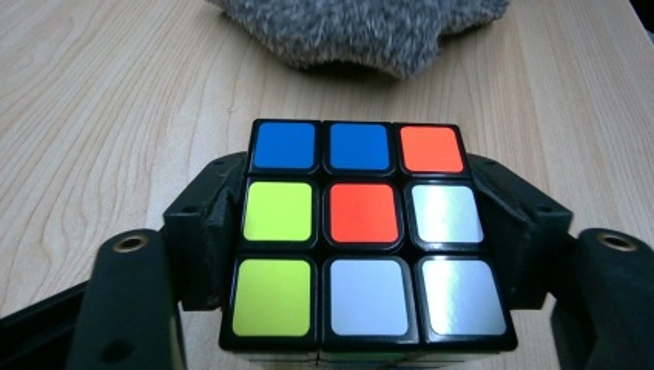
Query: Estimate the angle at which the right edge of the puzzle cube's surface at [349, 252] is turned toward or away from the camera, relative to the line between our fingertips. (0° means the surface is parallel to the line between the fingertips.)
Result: 1° toward the camera
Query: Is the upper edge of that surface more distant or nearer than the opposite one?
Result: More distant
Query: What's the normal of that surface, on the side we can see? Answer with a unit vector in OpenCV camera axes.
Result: (-0.01, -0.57, -0.82)
